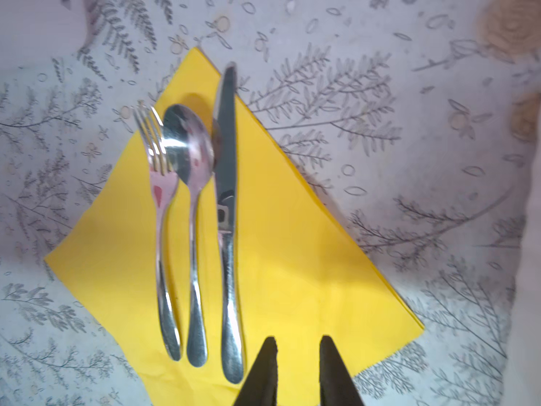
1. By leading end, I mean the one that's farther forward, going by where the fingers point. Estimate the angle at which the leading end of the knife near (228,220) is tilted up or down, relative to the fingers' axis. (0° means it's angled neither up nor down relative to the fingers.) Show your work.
Ends: upper (224,61); lower (232,384)
Axis, lower to upper (right, down, forward): [0.00, -1.00, -0.09]
Fingers: [0.09, -0.42, 0.90]
Result: Up by 70°
